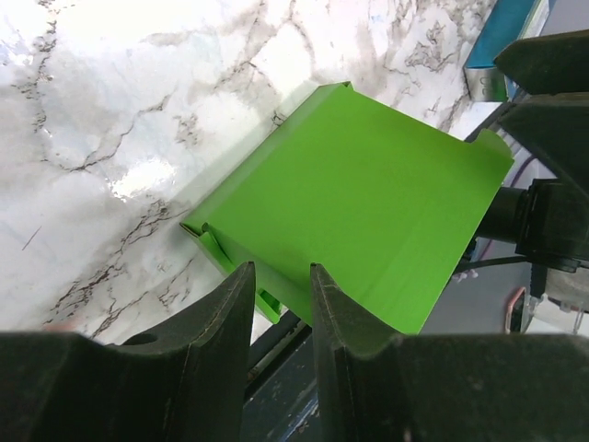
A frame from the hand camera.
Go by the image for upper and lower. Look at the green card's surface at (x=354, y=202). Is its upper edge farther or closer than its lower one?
Farther.
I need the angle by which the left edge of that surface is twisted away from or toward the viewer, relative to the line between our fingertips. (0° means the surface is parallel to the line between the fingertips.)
0°.
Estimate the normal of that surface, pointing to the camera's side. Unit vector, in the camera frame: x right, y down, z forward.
(-0.01, -0.47, -0.88)
